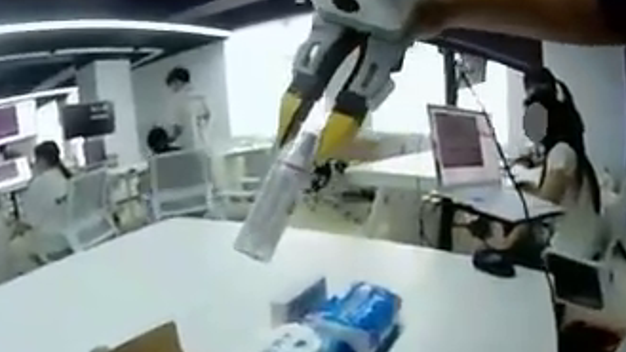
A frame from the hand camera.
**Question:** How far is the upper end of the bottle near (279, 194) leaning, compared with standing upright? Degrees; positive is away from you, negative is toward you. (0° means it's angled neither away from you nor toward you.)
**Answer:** 16

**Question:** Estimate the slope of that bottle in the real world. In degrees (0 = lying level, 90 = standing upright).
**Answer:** 57 deg.

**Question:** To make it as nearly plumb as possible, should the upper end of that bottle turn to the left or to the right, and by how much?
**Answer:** Turn it 30 deg left.

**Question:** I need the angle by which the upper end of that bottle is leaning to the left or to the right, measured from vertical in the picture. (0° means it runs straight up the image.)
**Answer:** 27 deg right.

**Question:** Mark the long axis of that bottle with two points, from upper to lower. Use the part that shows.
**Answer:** (311, 133) and (249, 256)

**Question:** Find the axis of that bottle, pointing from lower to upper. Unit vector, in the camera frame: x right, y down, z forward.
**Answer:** [0.44, -0.88, 0.16]

